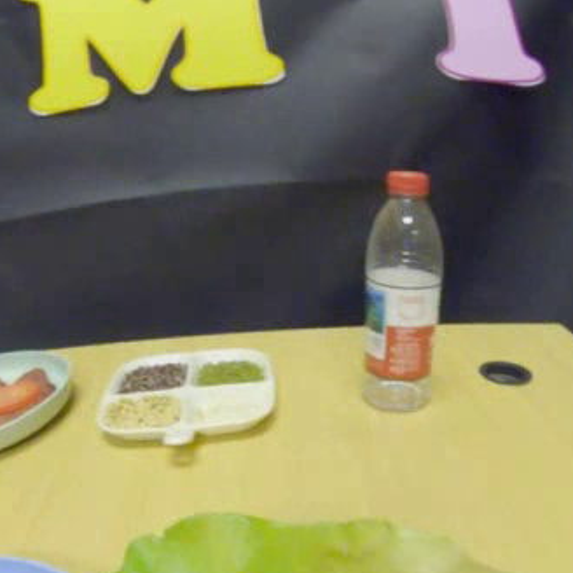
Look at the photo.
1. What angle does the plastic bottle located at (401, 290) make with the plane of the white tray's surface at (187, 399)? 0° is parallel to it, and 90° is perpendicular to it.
82°
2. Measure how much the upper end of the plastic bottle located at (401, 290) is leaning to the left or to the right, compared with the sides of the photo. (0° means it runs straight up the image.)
to the right by 5°
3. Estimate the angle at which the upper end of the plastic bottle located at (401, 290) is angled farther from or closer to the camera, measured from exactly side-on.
closer to the camera by 11°
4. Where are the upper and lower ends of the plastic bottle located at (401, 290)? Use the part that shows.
(409, 171) and (389, 410)
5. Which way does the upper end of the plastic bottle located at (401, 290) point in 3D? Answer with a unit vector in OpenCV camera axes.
(0.01, -0.98, -0.18)
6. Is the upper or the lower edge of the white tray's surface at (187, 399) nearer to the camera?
the lower edge
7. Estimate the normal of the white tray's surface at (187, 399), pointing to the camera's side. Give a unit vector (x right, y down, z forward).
(-0.03, -0.95, -0.31)
